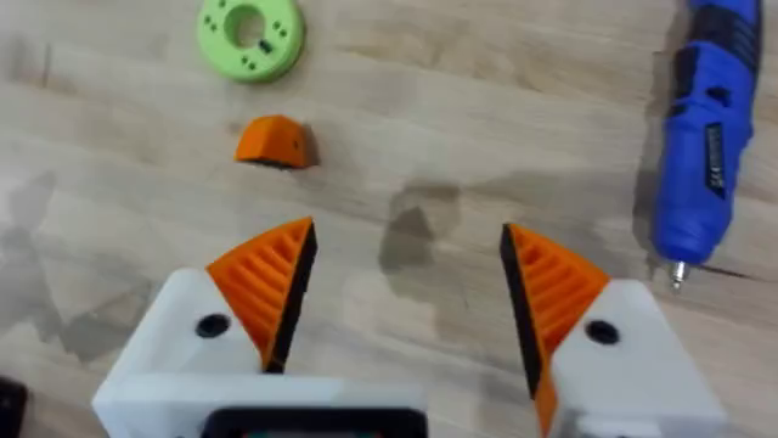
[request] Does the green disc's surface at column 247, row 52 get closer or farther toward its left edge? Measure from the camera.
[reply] Farther.
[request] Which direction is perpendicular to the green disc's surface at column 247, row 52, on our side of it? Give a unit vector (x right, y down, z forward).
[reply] [-0.17, 0.01, -0.99]
